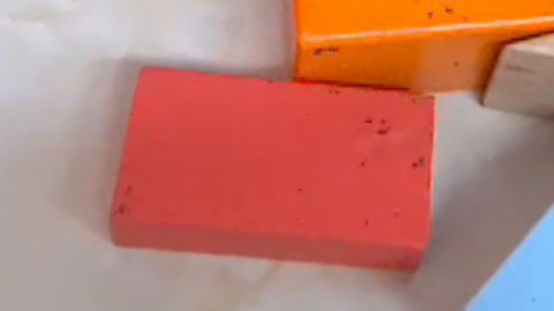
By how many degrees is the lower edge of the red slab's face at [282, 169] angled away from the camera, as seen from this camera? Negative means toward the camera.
-17
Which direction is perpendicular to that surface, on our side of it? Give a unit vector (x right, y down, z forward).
[0.02, -0.30, -0.95]
